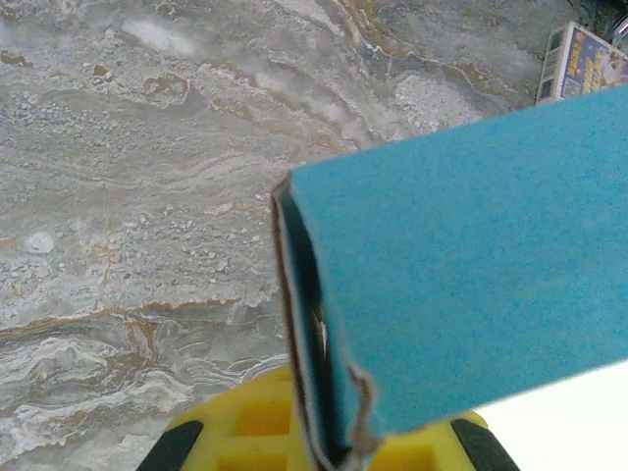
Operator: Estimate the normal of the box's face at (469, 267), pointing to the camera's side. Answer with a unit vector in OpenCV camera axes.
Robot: [-0.12, -0.38, -0.92]
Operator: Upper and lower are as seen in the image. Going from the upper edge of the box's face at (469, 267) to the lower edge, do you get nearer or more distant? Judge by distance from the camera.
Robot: Nearer
